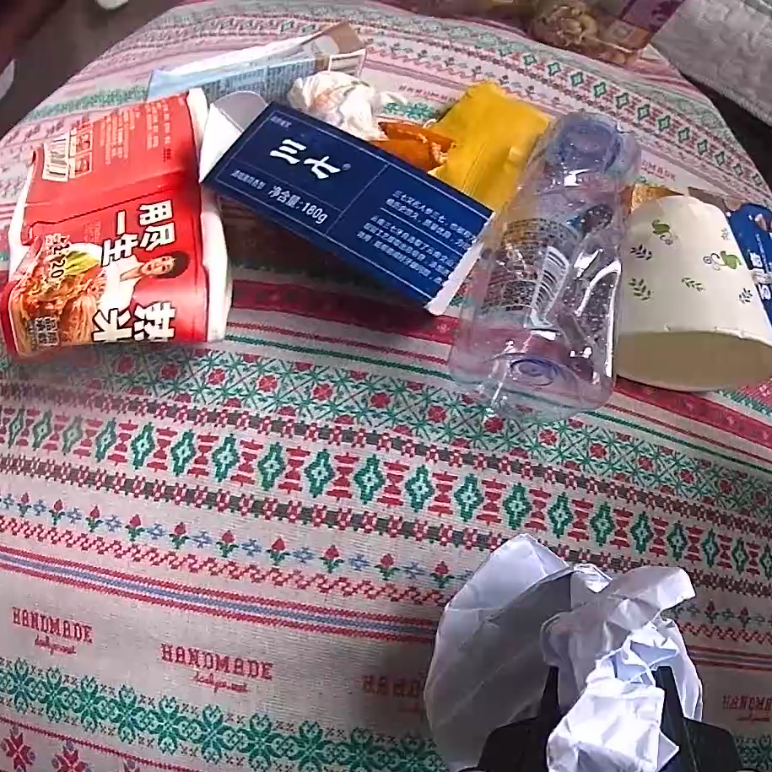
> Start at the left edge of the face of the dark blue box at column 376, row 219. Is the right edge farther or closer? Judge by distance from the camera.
closer
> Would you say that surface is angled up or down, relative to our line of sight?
up
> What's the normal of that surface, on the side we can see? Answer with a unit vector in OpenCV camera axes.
x=-0.12, y=-0.14, z=-0.98
